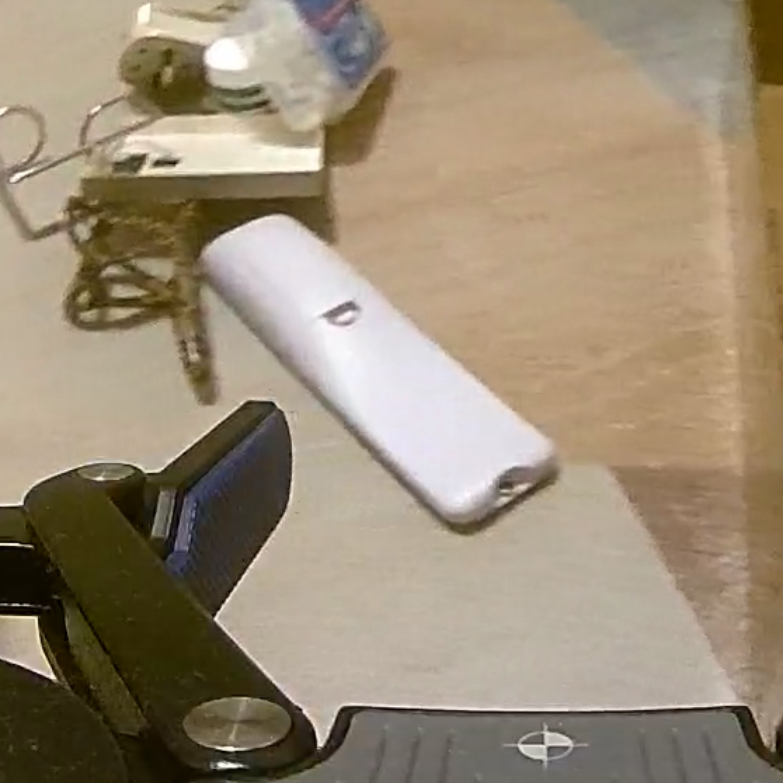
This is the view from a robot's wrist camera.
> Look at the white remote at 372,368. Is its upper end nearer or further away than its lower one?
further away
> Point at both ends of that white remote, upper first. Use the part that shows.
231,219 and 517,512
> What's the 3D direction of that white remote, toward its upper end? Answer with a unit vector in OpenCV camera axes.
(-0.59, -0.60, 0.54)
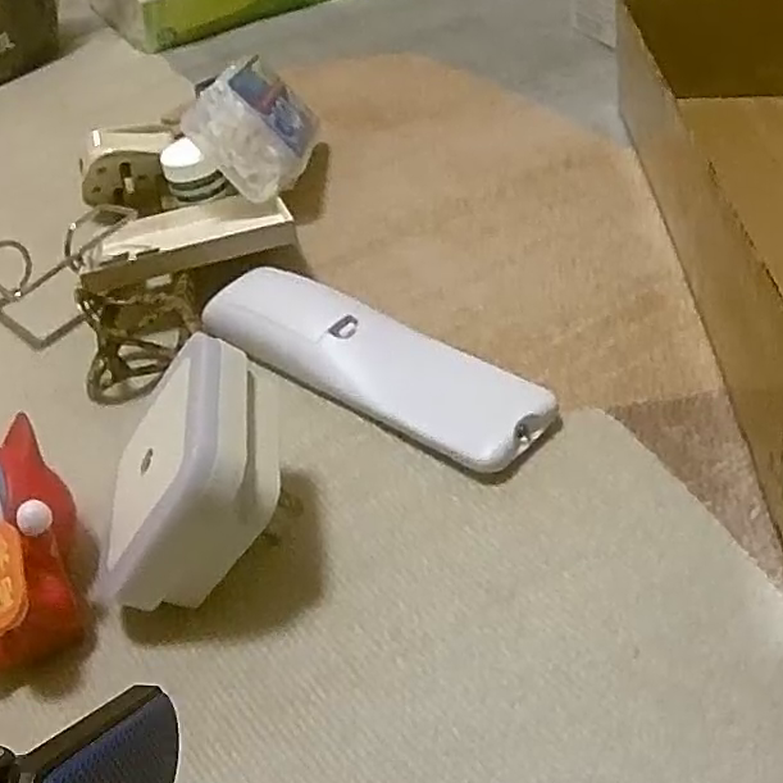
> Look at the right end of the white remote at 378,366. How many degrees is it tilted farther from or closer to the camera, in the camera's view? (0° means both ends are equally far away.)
closer by 35 degrees
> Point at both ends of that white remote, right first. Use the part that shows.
542,447 and 213,287
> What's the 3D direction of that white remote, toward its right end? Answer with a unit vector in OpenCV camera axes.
(0.76, 0.38, -0.53)
